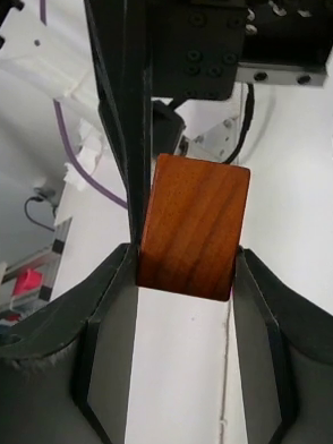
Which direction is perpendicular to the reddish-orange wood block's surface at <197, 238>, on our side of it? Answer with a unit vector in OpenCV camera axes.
(-0.07, -0.07, -1.00)
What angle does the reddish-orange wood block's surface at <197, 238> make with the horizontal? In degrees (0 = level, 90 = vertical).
52°.
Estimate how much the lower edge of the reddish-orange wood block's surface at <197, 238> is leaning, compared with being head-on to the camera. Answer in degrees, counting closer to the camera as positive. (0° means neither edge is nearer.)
2
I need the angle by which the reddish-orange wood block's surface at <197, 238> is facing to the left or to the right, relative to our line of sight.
0°.
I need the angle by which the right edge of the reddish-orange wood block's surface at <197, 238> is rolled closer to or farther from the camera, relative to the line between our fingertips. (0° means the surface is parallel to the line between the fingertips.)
1° closer.
